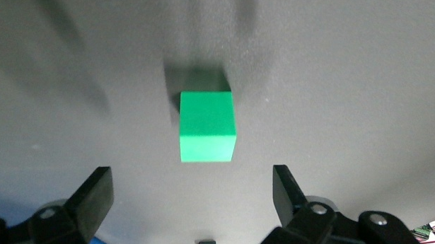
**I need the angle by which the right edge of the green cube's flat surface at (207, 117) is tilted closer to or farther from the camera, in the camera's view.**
Farther by 1°

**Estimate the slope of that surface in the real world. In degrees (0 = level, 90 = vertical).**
86°

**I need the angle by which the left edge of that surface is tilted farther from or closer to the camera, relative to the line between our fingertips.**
Closer by 2°

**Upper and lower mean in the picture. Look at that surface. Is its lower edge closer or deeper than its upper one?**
Closer

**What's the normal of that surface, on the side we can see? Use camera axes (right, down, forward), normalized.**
[0.03, -0.60, -0.80]

